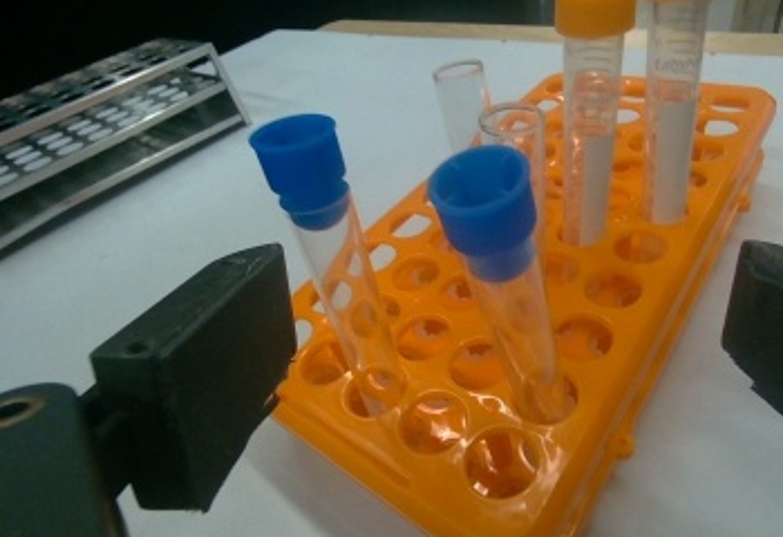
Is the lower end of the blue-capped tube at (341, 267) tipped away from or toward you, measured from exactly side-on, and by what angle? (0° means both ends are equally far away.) Away by 45°.
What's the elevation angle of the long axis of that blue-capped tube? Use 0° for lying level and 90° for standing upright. 84°.
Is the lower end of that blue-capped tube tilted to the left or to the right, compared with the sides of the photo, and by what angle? Right by 19°.
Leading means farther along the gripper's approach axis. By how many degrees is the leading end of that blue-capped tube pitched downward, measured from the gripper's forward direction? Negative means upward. 64
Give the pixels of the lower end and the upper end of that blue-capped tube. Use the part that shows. (391, 409) and (288, 117)
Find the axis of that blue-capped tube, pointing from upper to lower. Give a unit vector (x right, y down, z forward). (0.18, 0.72, 0.67)
